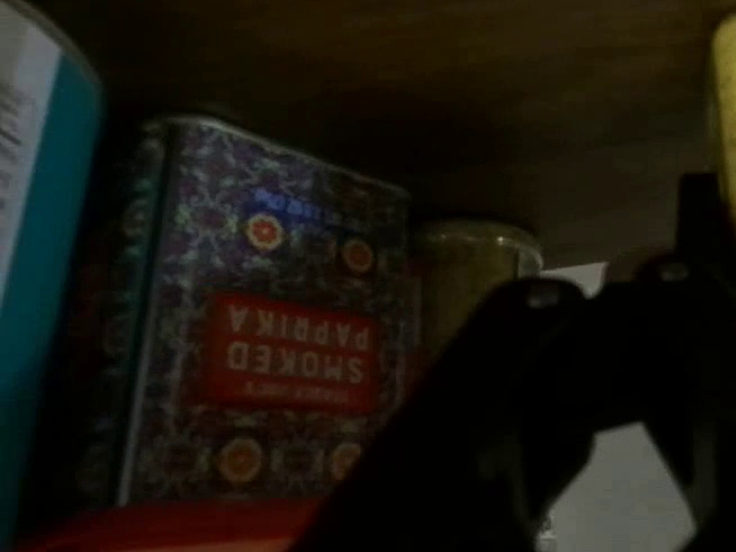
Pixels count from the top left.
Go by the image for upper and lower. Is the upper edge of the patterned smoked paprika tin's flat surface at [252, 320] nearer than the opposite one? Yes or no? no
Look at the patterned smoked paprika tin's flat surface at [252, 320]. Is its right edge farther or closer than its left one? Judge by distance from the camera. farther
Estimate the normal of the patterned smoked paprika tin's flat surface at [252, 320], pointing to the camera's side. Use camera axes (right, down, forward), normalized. x=0.65, y=-0.25, z=-0.72
